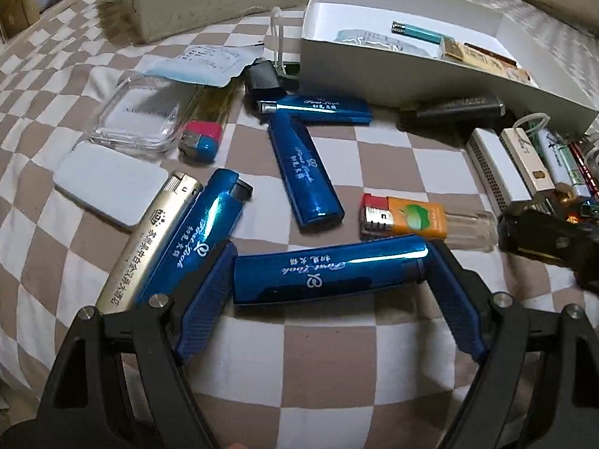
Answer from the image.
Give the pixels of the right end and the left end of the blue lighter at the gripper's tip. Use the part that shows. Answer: 433,251 and 231,283
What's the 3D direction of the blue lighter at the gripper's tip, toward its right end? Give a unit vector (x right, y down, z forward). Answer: x=0.99, y=-0.13, z=-0.03
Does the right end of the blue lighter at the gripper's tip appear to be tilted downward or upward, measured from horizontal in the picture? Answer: up
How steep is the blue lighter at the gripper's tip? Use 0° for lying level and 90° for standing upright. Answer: 7 deg
